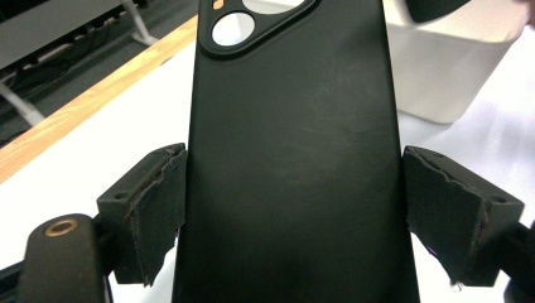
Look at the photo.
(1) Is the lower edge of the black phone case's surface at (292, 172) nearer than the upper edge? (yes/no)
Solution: yes
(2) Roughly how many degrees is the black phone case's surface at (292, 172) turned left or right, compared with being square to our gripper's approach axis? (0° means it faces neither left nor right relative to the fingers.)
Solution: 2 deg left
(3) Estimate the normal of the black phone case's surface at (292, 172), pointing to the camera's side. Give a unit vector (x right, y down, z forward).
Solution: x=-0.02, y=-0.31, z=-0.95
